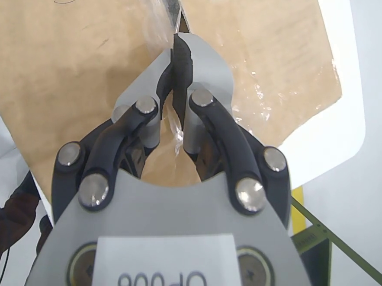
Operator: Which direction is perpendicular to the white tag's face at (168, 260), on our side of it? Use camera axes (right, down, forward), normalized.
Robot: [0.06, -0.49, -0.87]
